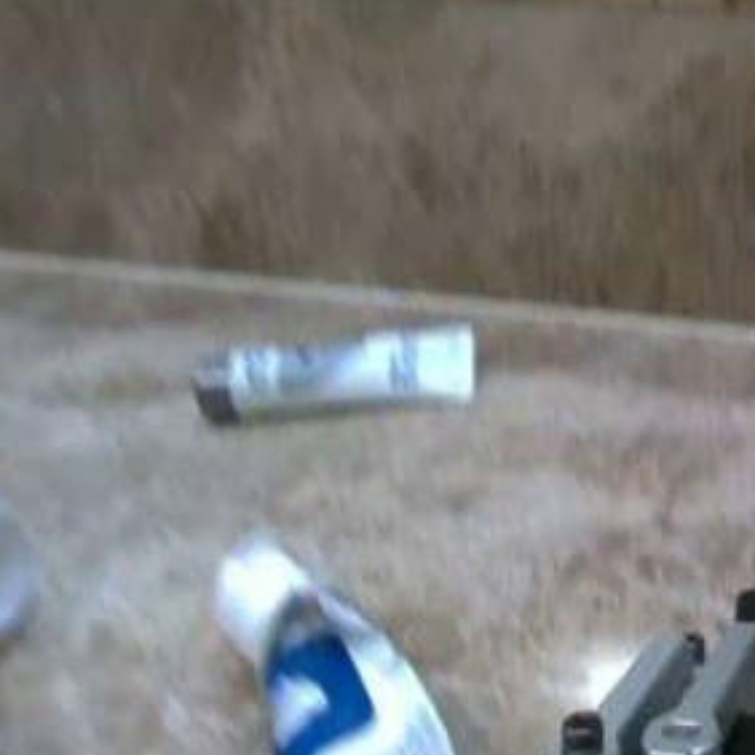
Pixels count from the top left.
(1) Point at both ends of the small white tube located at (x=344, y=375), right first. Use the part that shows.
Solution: (x=474, y=358) and (x=196, y=394)
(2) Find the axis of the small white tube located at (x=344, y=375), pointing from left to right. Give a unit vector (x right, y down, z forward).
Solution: [0.98, -0.10, -0.15]
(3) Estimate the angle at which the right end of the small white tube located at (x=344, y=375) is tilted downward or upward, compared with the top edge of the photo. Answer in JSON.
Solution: {"direction": "up", "degrees": 7}
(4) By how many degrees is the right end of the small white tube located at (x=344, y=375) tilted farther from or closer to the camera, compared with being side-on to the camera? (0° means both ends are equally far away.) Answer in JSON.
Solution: {"direction": "closer", "degrees": 10}
